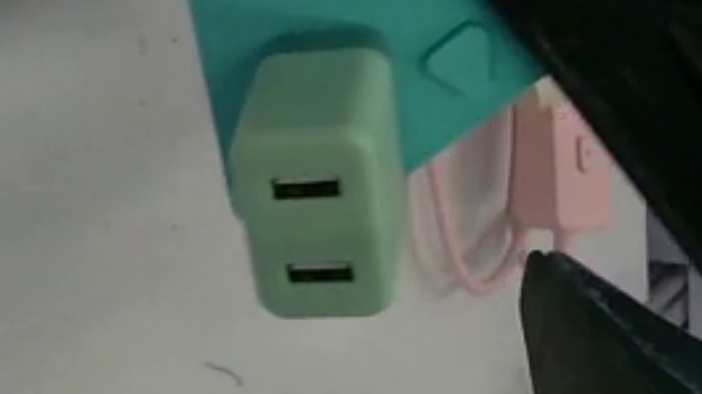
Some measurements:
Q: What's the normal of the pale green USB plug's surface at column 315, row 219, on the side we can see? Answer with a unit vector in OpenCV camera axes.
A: (-0.14, 0.51, -0.85)
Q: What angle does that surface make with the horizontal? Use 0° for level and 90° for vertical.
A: 64 degrees.
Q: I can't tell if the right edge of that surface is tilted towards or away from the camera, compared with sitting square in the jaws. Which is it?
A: Towards.
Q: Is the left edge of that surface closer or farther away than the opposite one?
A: Farther away.
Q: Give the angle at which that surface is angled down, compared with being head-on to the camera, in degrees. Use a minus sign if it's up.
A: 32
